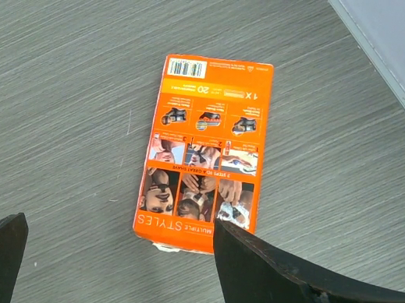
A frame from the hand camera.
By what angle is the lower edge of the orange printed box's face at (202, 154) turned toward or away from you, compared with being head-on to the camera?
toward me by 18°
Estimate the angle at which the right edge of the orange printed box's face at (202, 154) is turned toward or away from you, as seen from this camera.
away from me by 5°
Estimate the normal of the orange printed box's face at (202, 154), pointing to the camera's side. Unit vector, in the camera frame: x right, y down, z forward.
(0.09, -0.31, -0.94)
